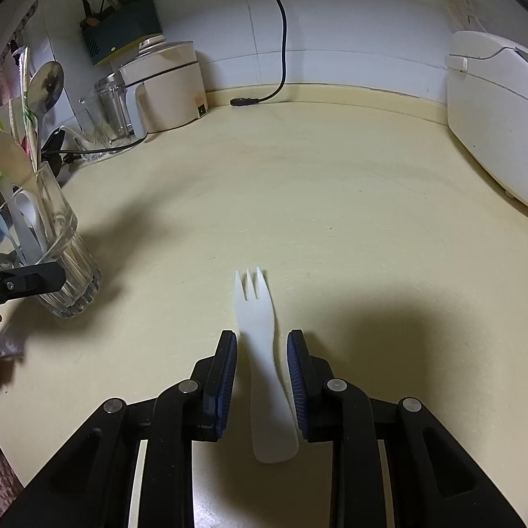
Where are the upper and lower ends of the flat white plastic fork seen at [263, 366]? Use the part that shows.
[246, 268] and [280, 462]
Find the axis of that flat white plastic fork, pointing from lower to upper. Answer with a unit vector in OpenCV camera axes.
(-0.16, -0.73, 0.67)
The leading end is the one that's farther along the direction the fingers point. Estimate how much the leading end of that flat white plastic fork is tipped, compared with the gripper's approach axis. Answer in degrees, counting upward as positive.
35
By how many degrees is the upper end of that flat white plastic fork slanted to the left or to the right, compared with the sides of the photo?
10° left
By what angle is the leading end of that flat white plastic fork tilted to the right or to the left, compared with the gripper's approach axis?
11° left
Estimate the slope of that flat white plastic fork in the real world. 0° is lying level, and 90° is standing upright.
0°
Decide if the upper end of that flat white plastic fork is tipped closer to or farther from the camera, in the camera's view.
farther
